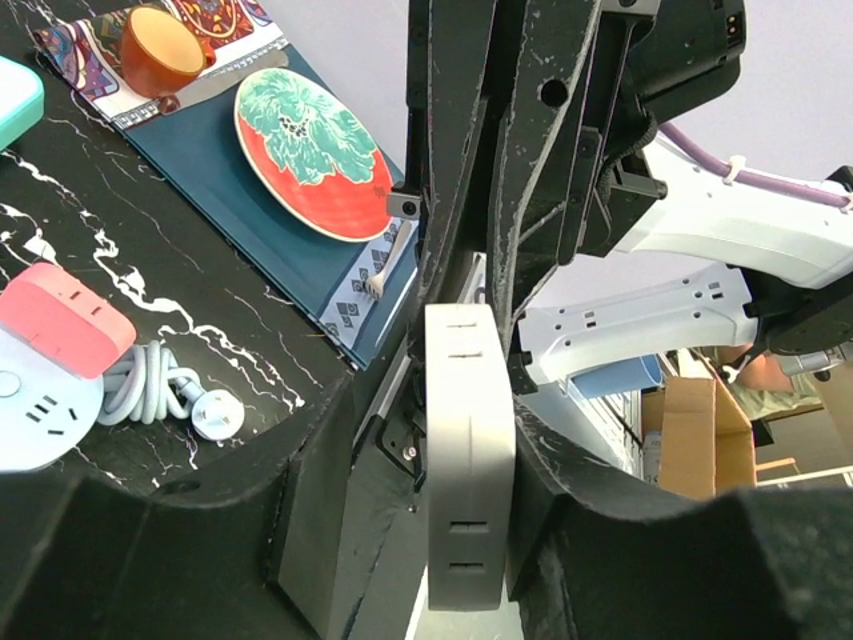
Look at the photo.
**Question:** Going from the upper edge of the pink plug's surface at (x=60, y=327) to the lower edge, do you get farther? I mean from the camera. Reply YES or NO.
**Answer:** YES

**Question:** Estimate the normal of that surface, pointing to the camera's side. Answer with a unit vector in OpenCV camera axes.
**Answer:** (-0.17, 0.62, -0.77)

